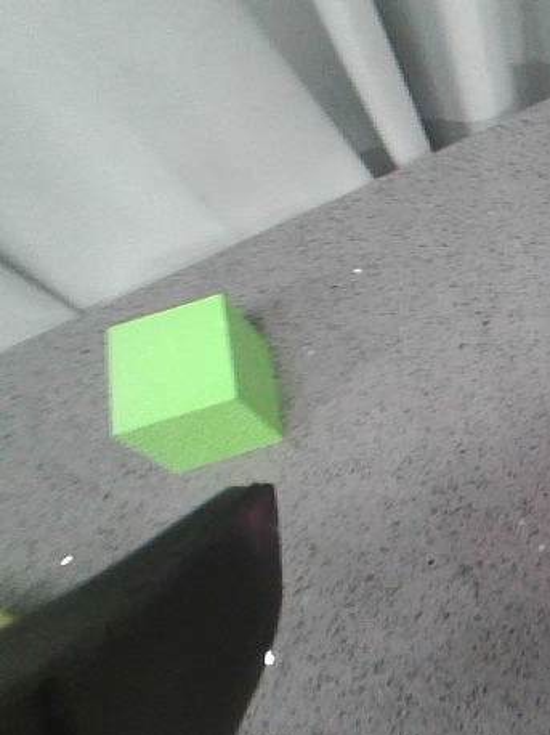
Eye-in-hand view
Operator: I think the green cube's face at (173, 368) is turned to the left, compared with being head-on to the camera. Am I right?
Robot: yes
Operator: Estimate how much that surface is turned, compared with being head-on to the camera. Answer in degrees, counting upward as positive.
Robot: 28
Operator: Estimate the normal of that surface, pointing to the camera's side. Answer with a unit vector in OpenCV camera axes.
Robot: x=-0.36, y=-0.41, z=-0.84
